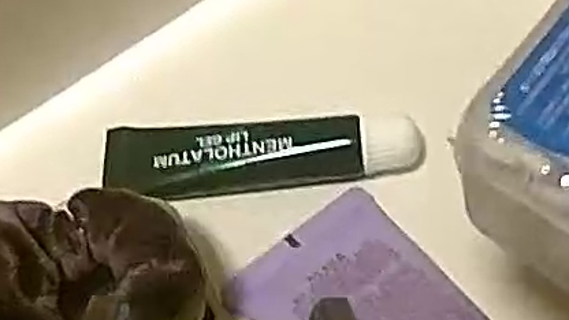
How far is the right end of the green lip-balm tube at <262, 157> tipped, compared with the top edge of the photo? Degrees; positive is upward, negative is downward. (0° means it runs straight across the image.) 5
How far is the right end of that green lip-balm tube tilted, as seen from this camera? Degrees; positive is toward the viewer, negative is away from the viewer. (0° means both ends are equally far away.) 4
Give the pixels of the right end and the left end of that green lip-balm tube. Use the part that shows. <424, 143> and <100, 169>
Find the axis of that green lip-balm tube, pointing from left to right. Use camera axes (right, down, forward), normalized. x=1.00, y=-0.08, z=-0.04
